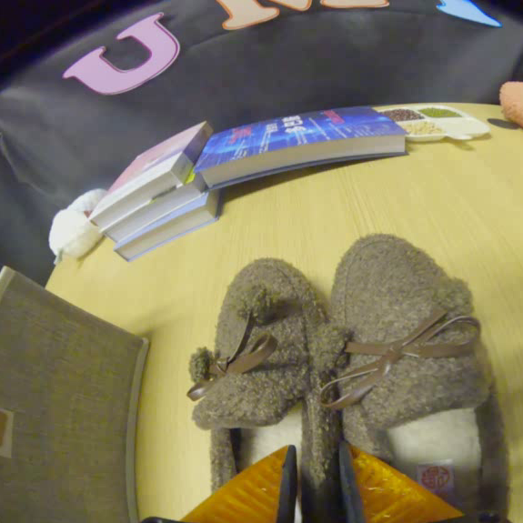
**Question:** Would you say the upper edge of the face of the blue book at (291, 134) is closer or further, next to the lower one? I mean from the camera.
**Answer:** further

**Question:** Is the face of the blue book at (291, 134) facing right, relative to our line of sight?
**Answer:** no

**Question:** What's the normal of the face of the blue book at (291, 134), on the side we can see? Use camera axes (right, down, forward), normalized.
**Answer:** [-0.30, -0.64, -0.71]

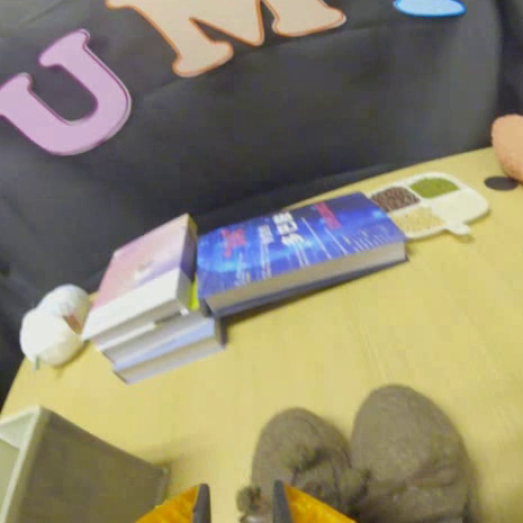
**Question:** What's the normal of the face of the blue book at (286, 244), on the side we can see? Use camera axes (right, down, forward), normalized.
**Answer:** [-0.31, -0.79, -0.52]

